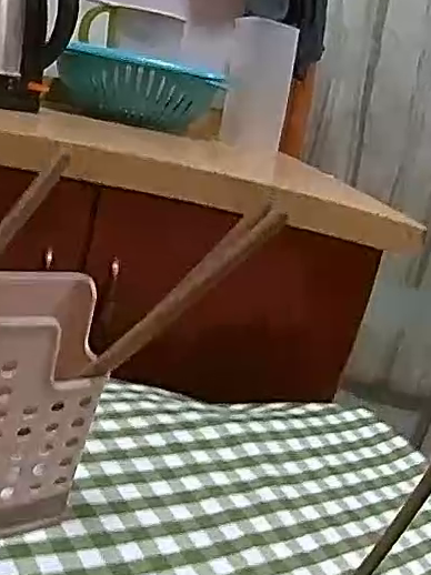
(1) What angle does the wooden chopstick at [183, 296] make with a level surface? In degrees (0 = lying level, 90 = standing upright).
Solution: 58 degrees
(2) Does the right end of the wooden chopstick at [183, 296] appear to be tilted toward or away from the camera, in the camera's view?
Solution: toward
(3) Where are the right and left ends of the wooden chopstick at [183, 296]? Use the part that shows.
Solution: [278, 207] and [84, 382]
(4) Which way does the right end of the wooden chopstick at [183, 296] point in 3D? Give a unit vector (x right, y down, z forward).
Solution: [0.74, -0.63, -0.22]
